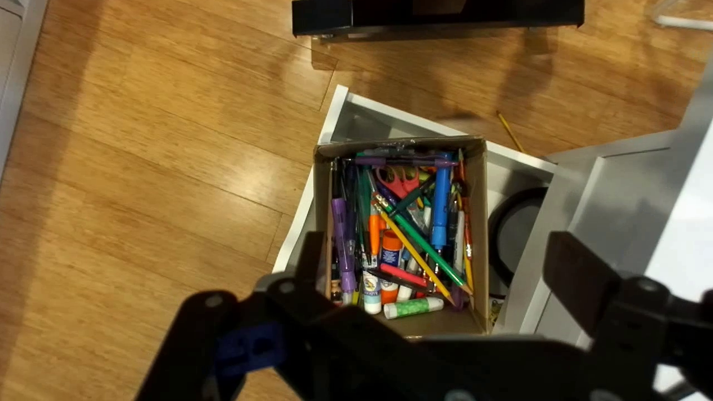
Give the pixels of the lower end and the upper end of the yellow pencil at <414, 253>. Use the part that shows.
<455, 304> and <375, 204>
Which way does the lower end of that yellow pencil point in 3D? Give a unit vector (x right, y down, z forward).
(0.62, 0.78, -0.08)
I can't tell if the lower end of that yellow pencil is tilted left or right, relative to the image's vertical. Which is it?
right
